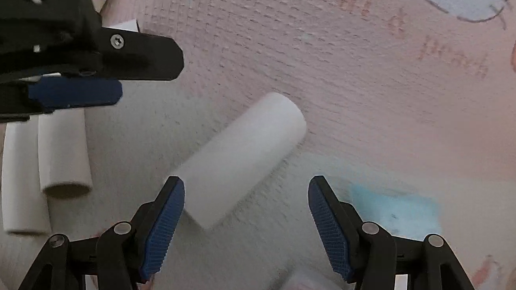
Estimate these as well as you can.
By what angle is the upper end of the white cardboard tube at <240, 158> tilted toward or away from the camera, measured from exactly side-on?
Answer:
Away by 18 degrees
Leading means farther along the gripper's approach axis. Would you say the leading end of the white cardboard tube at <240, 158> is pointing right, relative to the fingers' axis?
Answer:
Yes
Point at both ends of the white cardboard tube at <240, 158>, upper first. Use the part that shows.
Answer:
<292, 102> and <186, 213>
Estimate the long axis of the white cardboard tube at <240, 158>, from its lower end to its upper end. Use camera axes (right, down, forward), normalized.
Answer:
x=0.63, y=-0.68, z=0.37
